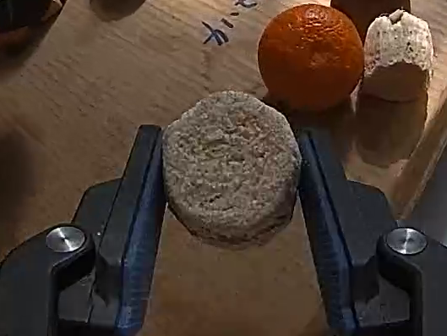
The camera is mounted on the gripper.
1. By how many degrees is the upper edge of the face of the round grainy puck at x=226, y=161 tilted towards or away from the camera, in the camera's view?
Away from the camera by 14 deg.
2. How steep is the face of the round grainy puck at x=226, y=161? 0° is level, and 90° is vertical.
8 deg.
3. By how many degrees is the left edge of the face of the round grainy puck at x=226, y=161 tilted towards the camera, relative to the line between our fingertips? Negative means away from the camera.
-6
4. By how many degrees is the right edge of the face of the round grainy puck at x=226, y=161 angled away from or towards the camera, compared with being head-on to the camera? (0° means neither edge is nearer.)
Towards the camera by 6 deg.
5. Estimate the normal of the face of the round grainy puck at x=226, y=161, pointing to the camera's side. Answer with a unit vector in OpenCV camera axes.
x=-0.11, y=-0.23, z=-0.97
